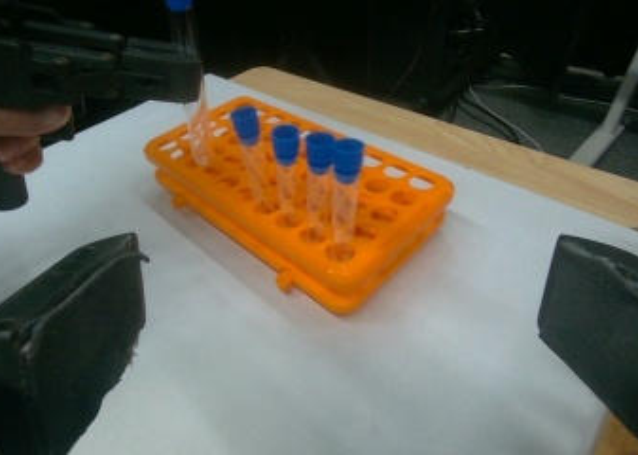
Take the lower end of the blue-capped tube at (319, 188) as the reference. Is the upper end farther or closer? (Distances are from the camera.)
Closer.

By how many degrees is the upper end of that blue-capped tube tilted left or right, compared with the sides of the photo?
Right by 2°.

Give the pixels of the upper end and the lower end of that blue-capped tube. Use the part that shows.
(321, 133) and (317, 241)

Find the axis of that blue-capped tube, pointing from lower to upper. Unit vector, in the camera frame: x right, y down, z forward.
(0.03, -0.64, -0.77)

